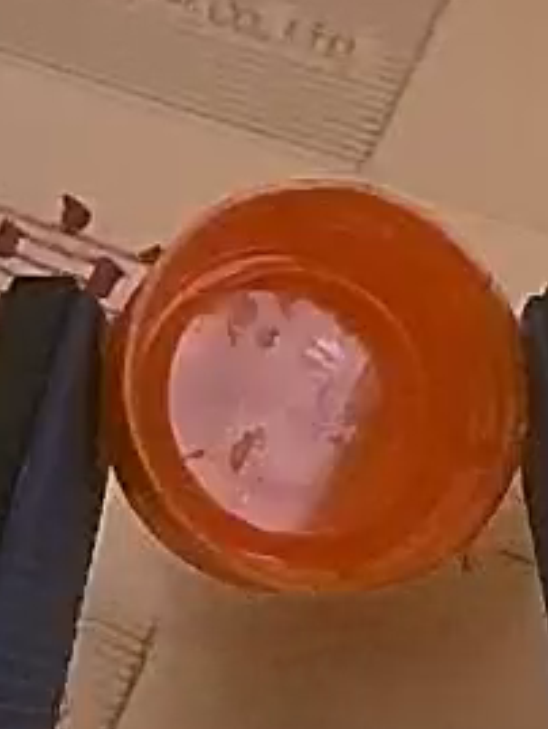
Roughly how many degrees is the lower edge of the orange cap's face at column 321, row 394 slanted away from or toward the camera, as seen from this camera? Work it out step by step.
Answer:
Normal (right, down, forward): x=0.02, y=-0.14, z=-0.99
Result: Toward the camera by 7 deg
